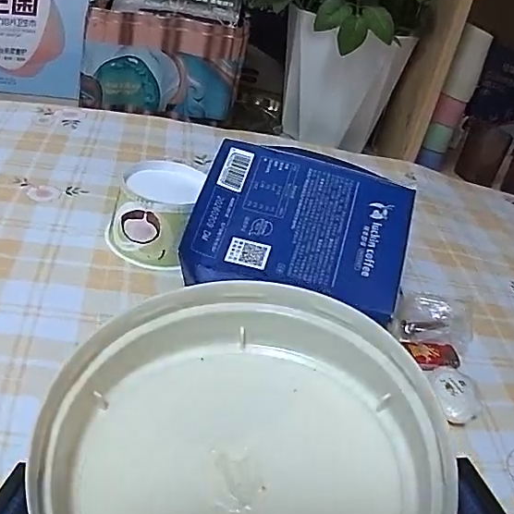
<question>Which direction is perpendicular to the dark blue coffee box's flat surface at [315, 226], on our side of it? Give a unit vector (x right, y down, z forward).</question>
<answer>[0.01, -0.52, -0.86]</answer>
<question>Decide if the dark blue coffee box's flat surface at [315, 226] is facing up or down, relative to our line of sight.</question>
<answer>Up</answer>
